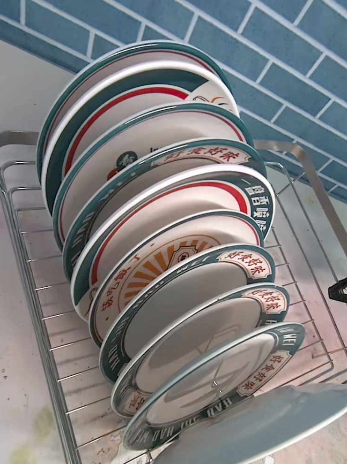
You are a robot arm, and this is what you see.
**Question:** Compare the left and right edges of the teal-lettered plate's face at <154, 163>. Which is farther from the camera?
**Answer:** the right edge

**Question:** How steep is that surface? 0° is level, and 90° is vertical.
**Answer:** 73°

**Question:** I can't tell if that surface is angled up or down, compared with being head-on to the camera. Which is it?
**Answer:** down

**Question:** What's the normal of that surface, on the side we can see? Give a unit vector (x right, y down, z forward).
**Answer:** x=0.44, y=0.66, z=-0.62

